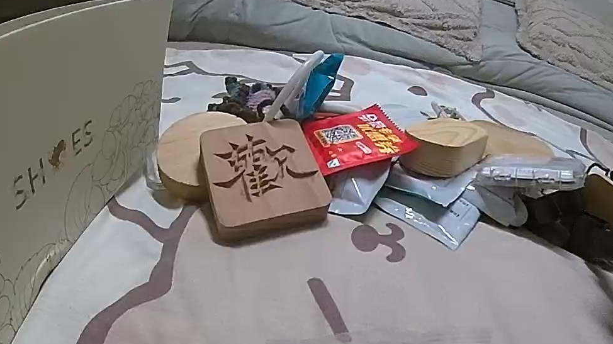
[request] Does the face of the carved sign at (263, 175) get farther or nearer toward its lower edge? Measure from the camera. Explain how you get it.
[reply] Normal (right, down, forward): (0.15, -0.68, -0.72)
Result: nearer
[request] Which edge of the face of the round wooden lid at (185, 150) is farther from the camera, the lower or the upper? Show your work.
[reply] Normal (right, down, forward): (0.17, -0.62, -0.77)
Result: the upper edge
